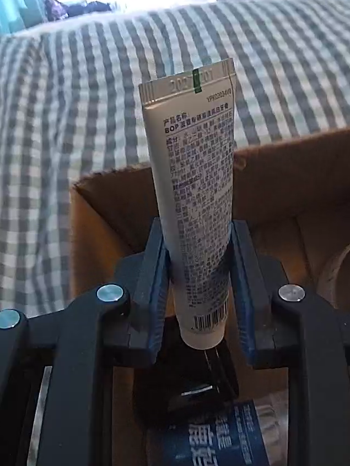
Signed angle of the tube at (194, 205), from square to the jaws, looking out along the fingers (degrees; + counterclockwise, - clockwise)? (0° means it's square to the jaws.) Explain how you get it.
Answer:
Ends: lower (200, 349); upper (190, 59)
Axis, upper to lower (right, down, forward): x=0.06, y=0.80, z=0.60
Fingers: x=0.05, y=-0.50, z=0.86
Result: 2
